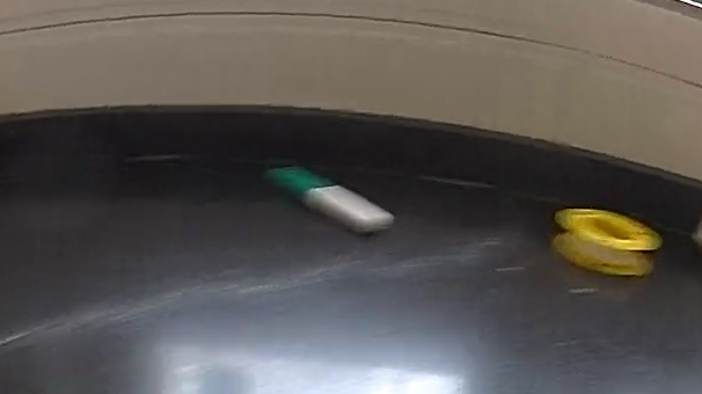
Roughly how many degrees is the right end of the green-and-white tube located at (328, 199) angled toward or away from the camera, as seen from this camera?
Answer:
42 degrees toward the camera
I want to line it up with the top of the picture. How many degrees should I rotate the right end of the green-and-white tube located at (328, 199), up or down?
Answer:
turn it 26 degrees up
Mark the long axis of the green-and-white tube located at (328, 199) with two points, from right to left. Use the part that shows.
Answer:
(389, 230) and (266, 169)
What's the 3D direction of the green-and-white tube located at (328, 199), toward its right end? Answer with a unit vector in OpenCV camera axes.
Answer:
(0.68, 0.35, -0.64)
